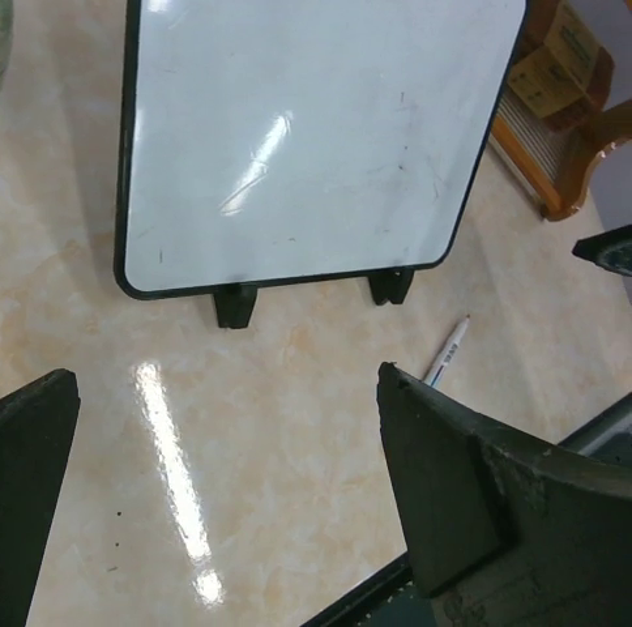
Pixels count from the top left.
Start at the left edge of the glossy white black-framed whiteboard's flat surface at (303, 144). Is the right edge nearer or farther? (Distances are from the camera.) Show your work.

Normal (right, down, forward): [0.64, 0.42, -0.65]
Result: farther

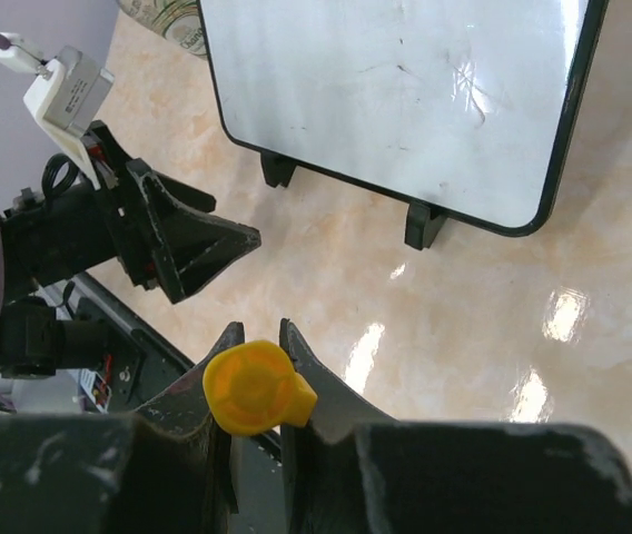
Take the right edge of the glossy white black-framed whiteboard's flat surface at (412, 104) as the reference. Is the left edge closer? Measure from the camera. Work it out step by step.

Normal (right, down, forward): [-0.72, 0.45, -0.53]
Result: no

